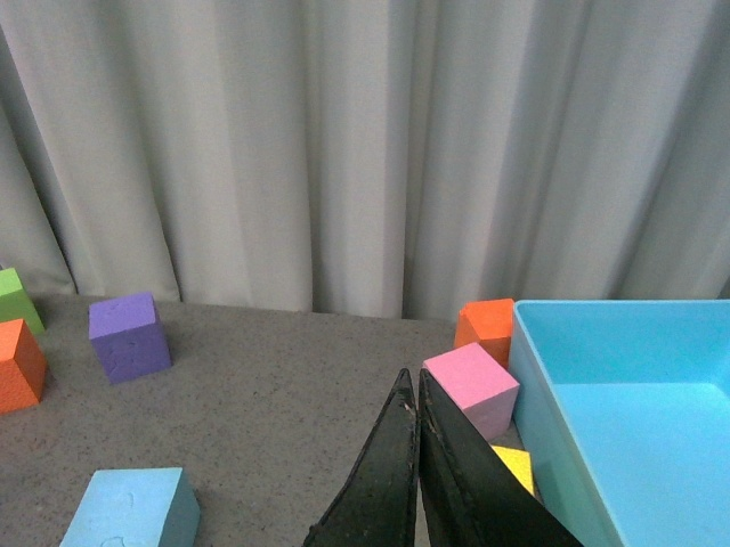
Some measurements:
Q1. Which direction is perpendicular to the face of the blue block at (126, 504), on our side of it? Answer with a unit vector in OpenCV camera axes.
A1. x=0.01, y=-0.86, z=-0.51

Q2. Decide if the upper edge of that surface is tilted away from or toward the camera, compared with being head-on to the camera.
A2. away from the camera

